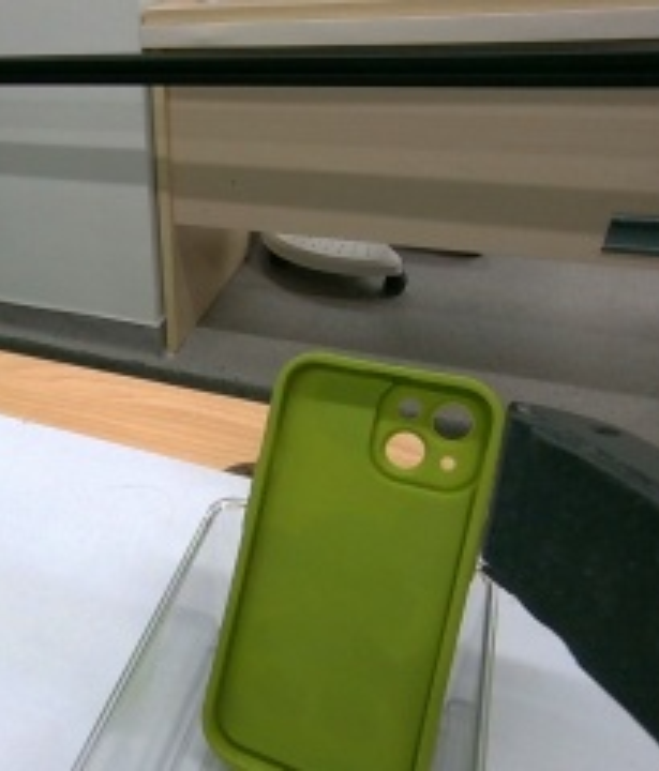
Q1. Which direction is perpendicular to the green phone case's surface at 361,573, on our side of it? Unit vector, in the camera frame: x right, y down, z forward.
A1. x=-0.09, y=-0.12, z=-0.99

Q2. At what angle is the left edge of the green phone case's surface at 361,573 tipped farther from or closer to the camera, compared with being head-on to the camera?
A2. farther from the camera by 3°

